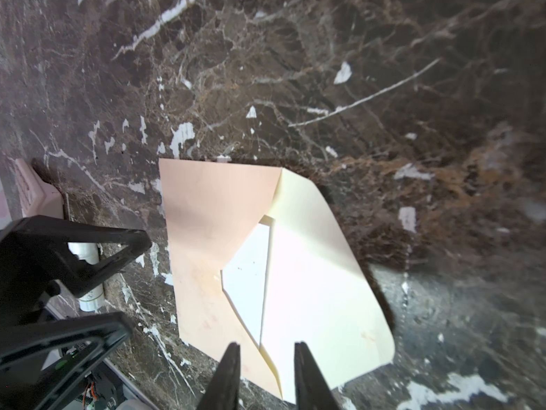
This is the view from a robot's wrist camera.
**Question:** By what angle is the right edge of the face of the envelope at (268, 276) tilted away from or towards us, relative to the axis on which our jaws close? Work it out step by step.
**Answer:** Normal (right, down, forward): [-0.48, 0.24, -0.84]
Line between the fingertips: [1.00, 0.00, 0.04]
Result: 31° towards

